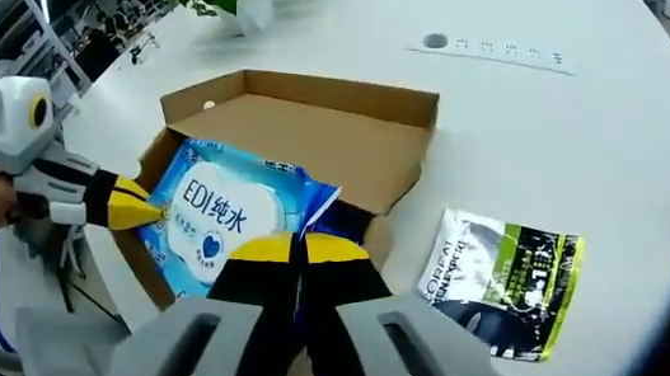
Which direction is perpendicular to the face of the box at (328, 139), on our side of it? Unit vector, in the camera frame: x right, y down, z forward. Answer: x=0.01, y=-0.80, z=-0.60
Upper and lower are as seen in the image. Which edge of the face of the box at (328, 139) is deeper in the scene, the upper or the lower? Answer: the upper edge
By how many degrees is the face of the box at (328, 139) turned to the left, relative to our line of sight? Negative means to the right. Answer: 2
